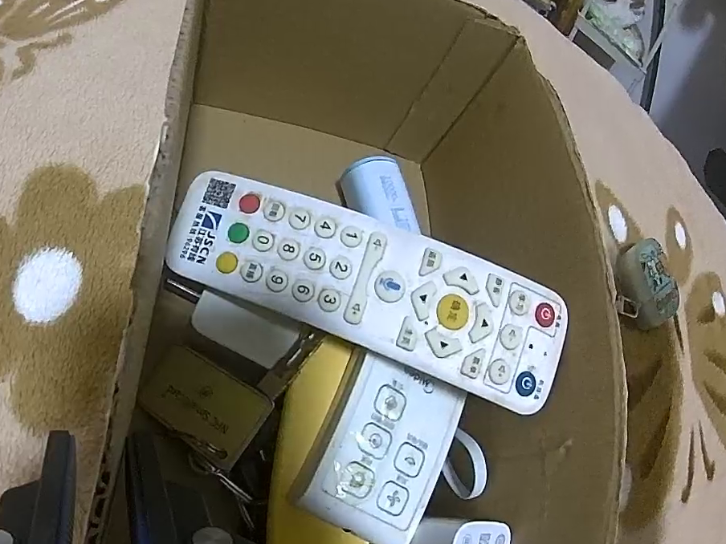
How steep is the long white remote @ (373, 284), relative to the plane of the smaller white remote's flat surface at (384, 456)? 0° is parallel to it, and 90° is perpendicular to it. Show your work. Ends: right (558, 370); left (177, 212)
Axis, left to right (right, down, forward): x=0.93, y=0.35, z=-0.08
Other normal: x=0.42, y=-0.33, z=-0.84
Result: 20°
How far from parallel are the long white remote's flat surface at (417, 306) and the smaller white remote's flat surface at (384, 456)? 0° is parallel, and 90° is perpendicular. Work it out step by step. Normal (right, down, forward): x=-0.03, y=-0.22, z=-0.98
Other normal: x=0.42, y=-0.33, z=-0.84
Result: 28°
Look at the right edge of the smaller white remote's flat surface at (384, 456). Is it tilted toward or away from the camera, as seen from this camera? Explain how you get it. Normal (right, down, forward): x=0.42, y=-0.33, z=-0.84
Result: Away
